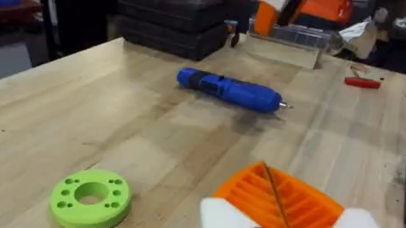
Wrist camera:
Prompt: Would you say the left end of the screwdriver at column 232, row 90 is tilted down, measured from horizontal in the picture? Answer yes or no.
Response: no

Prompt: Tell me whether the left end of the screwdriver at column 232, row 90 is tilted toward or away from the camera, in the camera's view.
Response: away

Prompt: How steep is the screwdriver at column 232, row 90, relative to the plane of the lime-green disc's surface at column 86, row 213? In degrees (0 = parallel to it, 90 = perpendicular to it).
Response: 1 deg

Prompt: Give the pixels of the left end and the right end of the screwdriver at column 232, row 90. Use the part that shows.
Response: column 177, row 73 and column 288, row 107

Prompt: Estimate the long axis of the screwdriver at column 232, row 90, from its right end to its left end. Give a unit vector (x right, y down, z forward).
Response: (-0.87, -0.31, 0.39)

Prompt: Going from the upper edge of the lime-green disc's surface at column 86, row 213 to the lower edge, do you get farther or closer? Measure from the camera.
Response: closer

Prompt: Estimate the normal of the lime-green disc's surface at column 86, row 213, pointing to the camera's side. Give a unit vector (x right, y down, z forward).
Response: (0.11, -0.86, -0.49)

